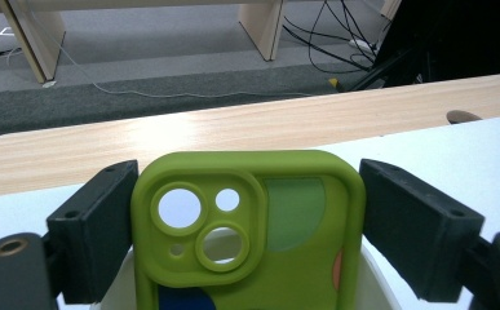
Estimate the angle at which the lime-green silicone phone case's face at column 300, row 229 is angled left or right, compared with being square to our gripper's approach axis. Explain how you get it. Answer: Normal (right, down, forward): x=0.19, y=0.17, z=-0.97
Fingers: x=-0.08, y=-0.30, z=0.95
Result: right by 6°
